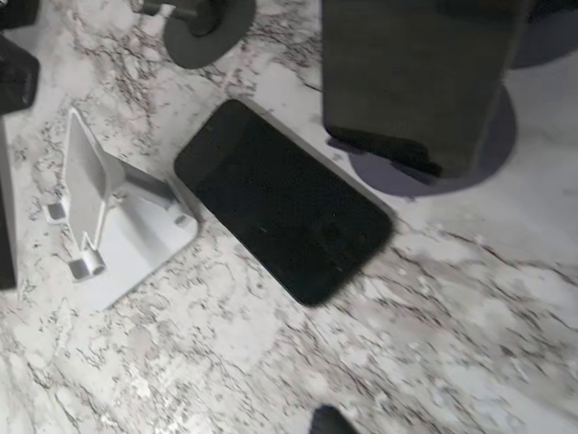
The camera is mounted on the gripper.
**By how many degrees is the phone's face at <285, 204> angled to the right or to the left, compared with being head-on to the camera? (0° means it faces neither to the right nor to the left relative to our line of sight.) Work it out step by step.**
Normal (right, down, forward): x=-0.24, y=-0.27, z=-0.93
Result: 15° left

